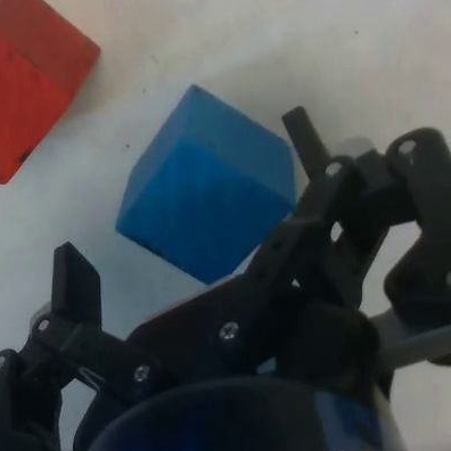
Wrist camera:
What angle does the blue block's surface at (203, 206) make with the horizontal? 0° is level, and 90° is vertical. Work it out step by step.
Normal (right, down, forward): (-0.09, 0.48, -0.87)
Up: (-0.04, 0.53, -0.85)
Result: 4°
